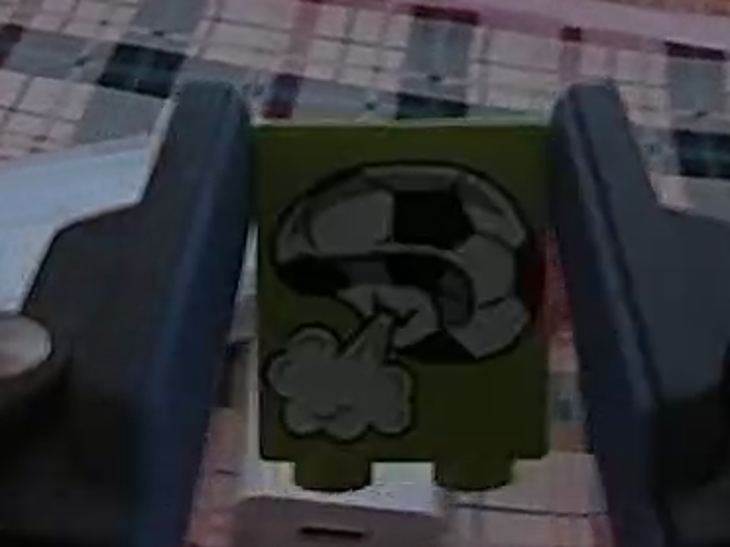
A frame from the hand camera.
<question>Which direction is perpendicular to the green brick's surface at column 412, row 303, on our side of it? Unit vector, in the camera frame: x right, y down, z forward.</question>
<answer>x=-0.03, y=0.40, z=-0.92</answer>
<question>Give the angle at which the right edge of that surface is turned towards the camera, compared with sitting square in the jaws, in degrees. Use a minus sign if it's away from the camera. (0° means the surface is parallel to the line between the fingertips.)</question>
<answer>1</answer>
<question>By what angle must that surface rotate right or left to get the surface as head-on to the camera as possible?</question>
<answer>0°.</answer>
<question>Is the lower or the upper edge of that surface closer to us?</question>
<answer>The upper edge.</answer>
